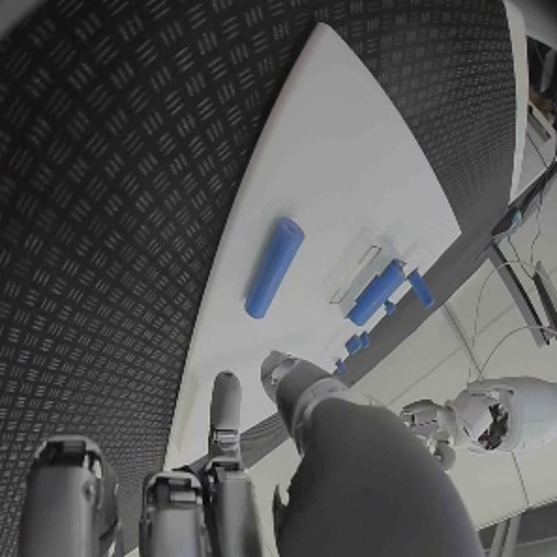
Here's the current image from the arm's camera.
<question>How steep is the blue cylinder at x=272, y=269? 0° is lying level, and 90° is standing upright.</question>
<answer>0°</answer>
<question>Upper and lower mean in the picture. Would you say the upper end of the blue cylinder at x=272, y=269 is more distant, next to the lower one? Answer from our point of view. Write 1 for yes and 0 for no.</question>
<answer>0</answer>
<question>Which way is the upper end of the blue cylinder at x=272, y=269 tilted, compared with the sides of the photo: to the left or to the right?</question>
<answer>to the right</answer>
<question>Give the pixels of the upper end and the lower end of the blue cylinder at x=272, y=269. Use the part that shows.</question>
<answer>x=294, y=223 and x=251, y=316</answer>
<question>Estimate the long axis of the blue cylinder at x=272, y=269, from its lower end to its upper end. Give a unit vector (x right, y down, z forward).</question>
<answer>(0.44, -0.74, -0.51)</answer>
